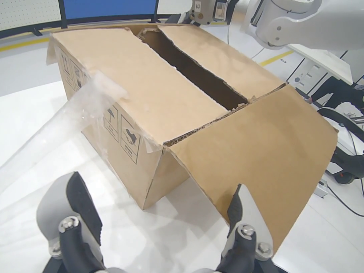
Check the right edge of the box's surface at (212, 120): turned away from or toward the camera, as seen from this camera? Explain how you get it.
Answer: Normal (right, down, forward): [0.34, -0.68, -0.64]
Result: away
